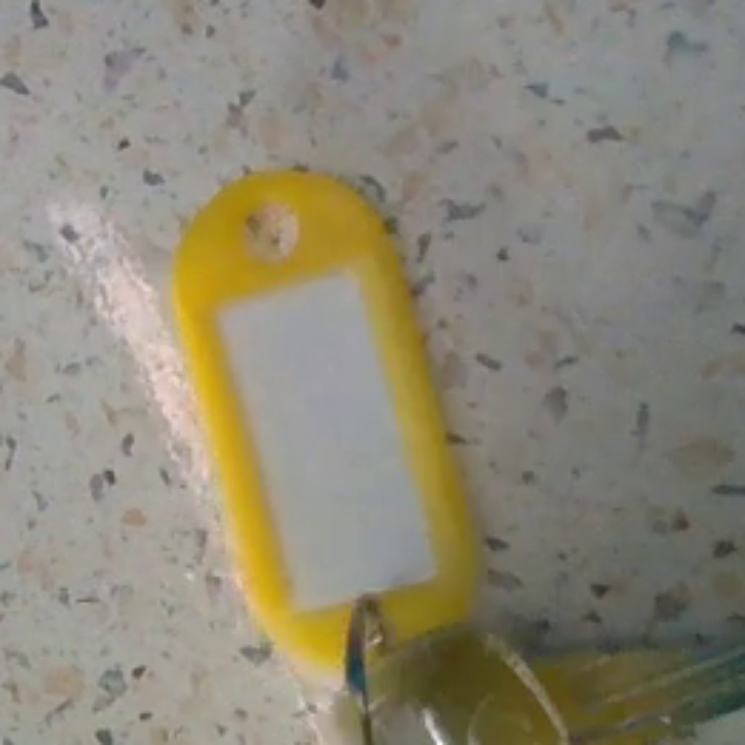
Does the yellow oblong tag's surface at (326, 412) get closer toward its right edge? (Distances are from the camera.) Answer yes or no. yes
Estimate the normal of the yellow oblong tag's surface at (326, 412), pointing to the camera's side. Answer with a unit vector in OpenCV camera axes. (-0.32, 0.03, -0.95)
